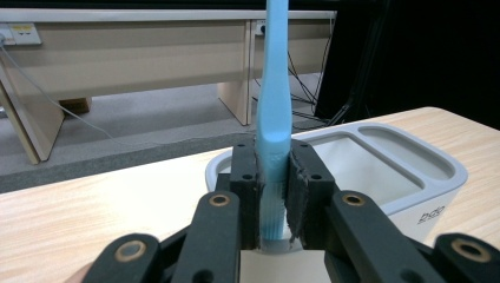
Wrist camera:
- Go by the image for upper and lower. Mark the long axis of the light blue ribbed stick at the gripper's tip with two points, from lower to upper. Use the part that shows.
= (271,239) and (278,0)
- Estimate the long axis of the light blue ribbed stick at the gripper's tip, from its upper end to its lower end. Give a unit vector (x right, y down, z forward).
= [-0.01, 0.97, 0.22]
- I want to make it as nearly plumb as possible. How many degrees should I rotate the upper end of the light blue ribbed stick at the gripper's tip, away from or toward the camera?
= turn it toward the camera by 18 deg
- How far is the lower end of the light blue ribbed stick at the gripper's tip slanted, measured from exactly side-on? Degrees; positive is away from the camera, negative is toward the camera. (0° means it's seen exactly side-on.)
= 11
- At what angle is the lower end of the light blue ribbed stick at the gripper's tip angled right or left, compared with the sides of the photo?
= left by 2 deg
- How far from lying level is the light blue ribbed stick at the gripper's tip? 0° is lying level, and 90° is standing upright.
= 72 deg
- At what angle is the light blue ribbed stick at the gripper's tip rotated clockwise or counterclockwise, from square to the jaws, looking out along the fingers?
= 0 deg
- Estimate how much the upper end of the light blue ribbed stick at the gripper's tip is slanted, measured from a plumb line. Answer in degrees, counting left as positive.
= 3
